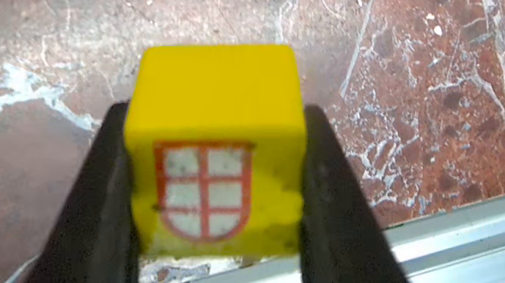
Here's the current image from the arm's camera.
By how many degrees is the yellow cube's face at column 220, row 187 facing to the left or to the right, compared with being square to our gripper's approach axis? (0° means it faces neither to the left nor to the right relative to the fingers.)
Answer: 2° right
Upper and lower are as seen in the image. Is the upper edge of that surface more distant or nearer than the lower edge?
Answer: Nearer
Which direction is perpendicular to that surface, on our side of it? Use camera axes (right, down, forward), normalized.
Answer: x=0.07, y=0.73, z=-0.68
